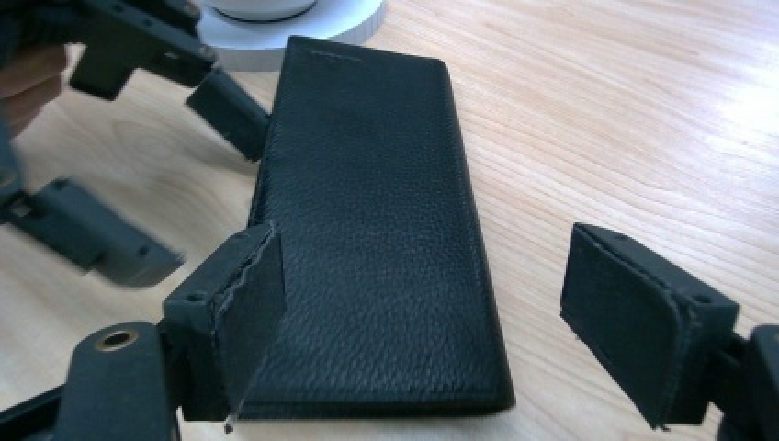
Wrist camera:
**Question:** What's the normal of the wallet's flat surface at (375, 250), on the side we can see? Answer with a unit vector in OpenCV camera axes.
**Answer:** x=0.09, y=-0.59, z=-0.80

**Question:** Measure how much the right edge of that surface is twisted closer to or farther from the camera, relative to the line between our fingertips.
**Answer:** Farther from the camera by 4 deg

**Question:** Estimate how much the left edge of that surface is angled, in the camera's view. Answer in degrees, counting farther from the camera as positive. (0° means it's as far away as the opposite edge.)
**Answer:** -4

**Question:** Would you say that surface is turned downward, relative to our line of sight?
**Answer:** No

